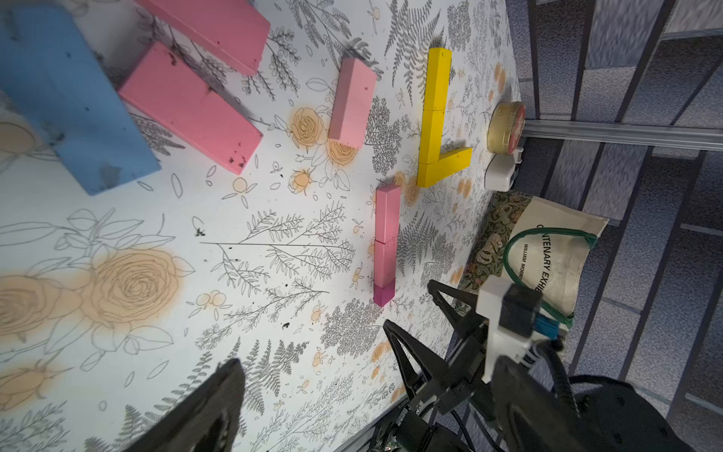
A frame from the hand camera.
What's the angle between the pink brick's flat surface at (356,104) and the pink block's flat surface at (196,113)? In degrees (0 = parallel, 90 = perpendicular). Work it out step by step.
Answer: Normal (right, down, forward): (0.72, 0.29, -0.63)
Other normal: (0.71, 0.27, -0.65)
Result: 2 degrees
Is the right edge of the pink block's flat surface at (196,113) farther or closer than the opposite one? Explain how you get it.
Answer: Normal (right, down, forward): (0.71, 0.27, -0.65)
Result: Farther
